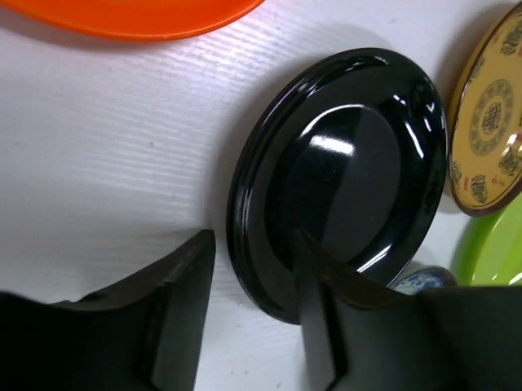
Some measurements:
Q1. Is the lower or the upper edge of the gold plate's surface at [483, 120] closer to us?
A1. the upper edge

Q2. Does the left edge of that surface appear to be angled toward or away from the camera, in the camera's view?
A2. toward the camera

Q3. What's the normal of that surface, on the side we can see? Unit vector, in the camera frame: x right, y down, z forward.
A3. [0.49, 0.30, -0.82]

